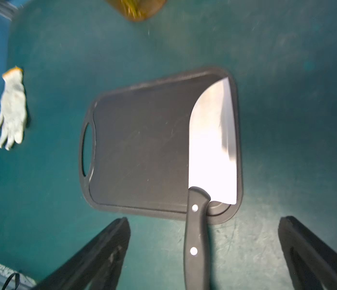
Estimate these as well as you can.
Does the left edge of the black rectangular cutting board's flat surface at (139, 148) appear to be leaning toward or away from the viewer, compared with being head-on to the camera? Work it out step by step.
Normal (right, down, forward): x=-0.52, y=-0.10, z=-0.85
Result: away from the viewer
